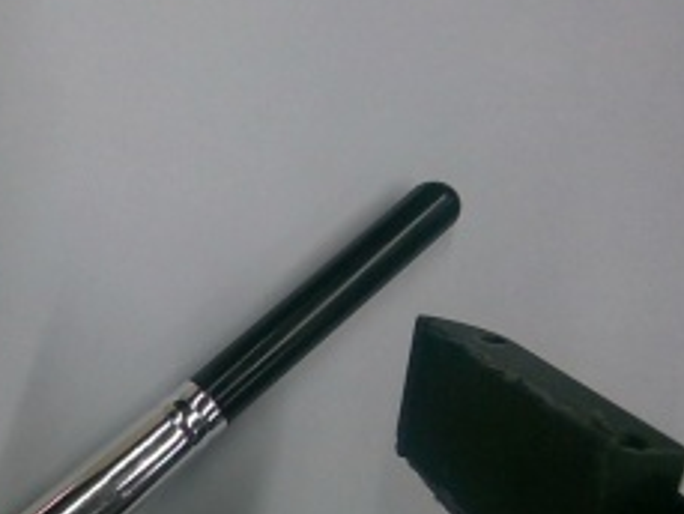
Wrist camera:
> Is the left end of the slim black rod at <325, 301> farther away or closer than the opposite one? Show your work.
Ends: left <210, 400>; right <453, 191>
Axis, right to left (right, down, forward): (-0.65, 0.58, -0.48)
Result: closer
